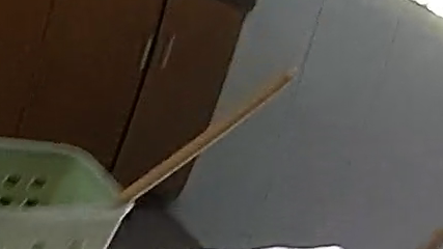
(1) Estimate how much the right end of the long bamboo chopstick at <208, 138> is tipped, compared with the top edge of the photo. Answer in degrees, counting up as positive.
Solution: 36
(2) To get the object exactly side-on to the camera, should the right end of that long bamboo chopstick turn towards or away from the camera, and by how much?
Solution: turn it 5° away from the camera
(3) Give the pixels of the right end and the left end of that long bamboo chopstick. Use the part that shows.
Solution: <294, 72> and <118, 201>
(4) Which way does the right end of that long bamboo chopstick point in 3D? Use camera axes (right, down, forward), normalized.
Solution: (0.83, -0.56, -0.05)
